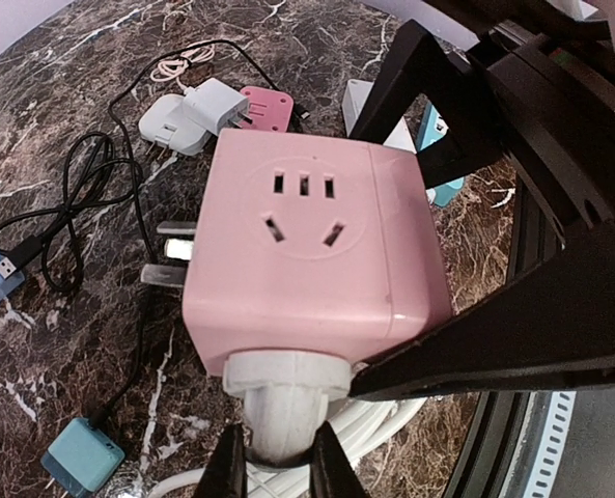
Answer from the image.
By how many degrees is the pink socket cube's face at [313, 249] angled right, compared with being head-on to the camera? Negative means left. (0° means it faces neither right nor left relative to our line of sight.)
12
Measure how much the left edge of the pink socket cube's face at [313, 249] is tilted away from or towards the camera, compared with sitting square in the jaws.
towards the camera by 6°
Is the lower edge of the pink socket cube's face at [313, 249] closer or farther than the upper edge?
closer
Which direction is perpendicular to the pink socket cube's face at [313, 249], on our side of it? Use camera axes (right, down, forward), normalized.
[0.17, -0.51, -0.84]
